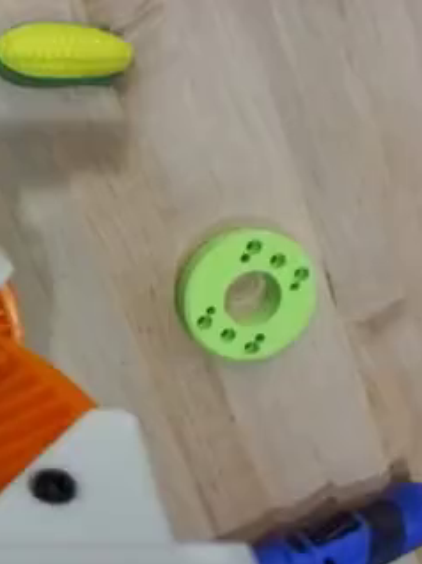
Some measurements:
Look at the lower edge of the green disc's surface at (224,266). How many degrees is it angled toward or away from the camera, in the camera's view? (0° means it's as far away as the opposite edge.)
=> 12 degrees away
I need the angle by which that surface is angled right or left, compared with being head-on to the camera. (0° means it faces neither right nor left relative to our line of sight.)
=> 23 degrees right
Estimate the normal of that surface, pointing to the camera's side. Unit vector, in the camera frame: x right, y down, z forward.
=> [0.37, 0.21, -0.91]
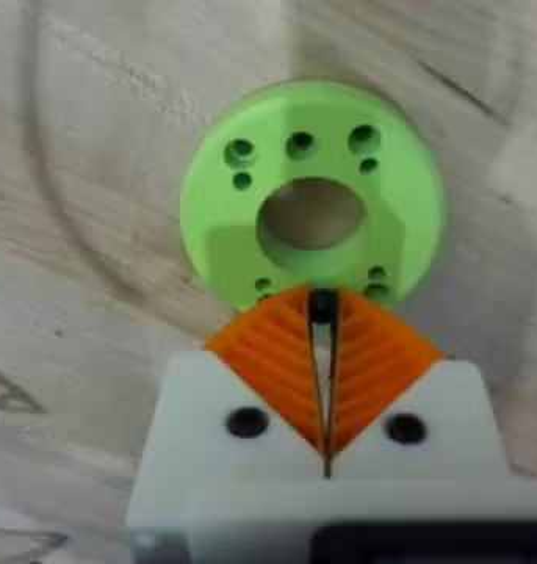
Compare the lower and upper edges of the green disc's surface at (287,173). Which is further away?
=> Lower
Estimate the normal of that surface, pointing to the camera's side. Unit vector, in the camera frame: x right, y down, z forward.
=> [-0.06, 0.55, -0.84]
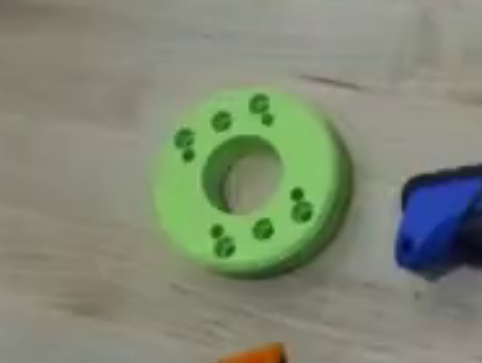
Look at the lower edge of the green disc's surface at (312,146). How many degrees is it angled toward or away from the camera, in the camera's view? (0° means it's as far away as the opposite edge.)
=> 22 degrees toward
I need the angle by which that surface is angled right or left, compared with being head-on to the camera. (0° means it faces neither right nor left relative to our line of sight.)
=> 19 degrees left
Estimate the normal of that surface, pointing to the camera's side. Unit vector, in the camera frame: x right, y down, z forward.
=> [-0.38, -0.32, -0.87]
